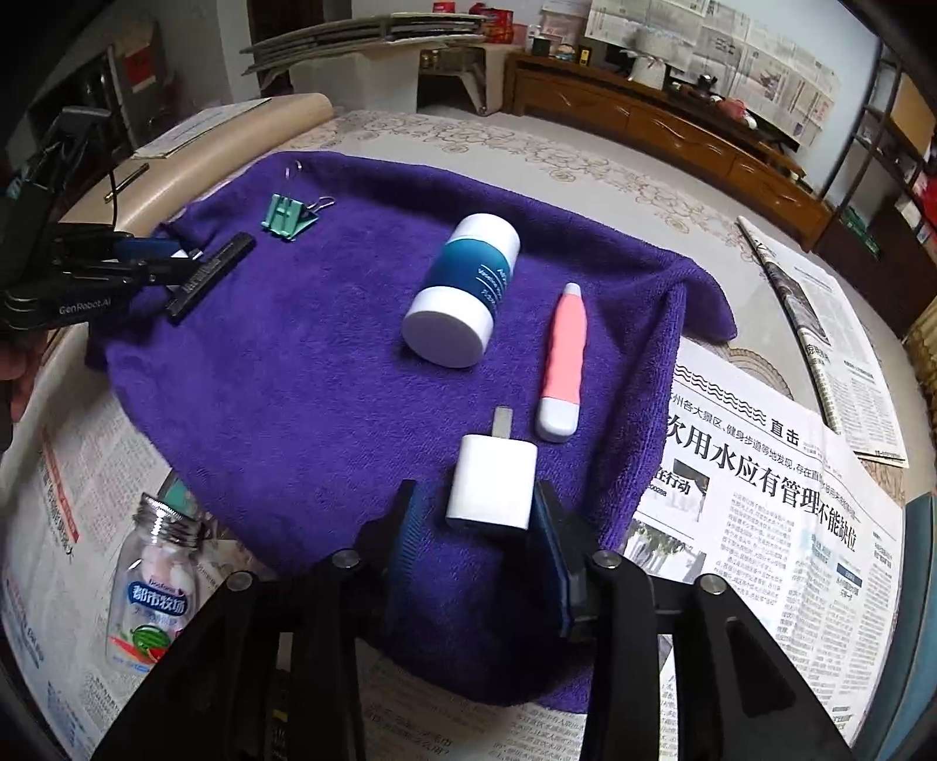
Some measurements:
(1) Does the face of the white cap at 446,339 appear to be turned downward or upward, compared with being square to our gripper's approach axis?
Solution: down
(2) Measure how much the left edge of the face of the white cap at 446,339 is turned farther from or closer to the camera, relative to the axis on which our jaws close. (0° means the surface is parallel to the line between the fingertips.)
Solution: 16° farther
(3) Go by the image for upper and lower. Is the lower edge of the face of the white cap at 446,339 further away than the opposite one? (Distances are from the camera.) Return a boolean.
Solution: true
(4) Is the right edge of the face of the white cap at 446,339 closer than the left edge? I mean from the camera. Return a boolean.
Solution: true
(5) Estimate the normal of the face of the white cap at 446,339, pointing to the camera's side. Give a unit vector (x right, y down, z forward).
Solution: (-0.29, 0.78, -0.55)
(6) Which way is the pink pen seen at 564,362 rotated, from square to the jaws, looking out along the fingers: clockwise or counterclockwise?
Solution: CW
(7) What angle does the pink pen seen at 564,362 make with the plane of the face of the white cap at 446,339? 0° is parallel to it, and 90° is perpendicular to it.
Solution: 86°
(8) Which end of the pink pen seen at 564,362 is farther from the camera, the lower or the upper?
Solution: upper
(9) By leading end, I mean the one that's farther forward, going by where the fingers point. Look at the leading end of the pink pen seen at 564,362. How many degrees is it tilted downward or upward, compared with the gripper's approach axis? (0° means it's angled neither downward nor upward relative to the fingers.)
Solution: 45° up
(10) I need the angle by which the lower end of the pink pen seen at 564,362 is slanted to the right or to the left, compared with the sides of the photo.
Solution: 7° left
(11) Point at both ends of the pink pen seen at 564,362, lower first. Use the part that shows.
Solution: 554,442 and 572,282
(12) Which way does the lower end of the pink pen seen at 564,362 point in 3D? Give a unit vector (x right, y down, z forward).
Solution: (-0.24, 0.81, -0.53)
